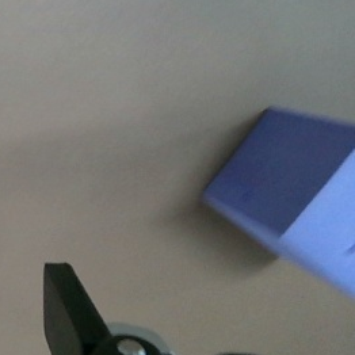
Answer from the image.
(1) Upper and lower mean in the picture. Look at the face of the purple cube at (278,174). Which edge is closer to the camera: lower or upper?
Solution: the lower edge
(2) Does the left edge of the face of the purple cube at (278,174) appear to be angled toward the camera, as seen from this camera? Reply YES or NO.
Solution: NO
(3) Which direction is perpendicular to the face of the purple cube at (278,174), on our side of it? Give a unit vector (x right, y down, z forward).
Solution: [-0.64, -0.53, -0.55]
